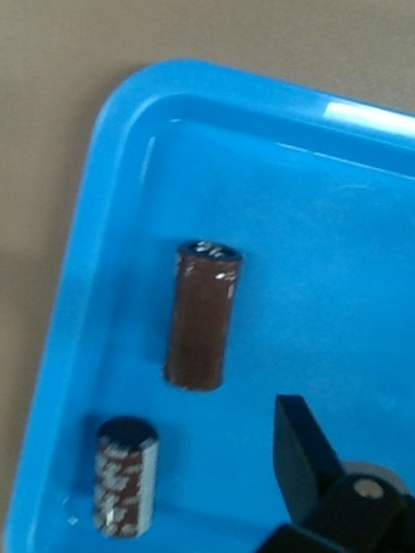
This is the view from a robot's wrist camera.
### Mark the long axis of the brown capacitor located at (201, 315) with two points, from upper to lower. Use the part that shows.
(211, 241) and (190, 391)

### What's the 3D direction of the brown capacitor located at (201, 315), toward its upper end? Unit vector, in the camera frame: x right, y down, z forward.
(0.14, -0.96, -0.25)

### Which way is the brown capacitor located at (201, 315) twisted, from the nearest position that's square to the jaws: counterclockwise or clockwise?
CW

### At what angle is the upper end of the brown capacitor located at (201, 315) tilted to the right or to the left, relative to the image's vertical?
right by 8 deg

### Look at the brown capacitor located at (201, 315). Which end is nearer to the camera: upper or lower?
upper

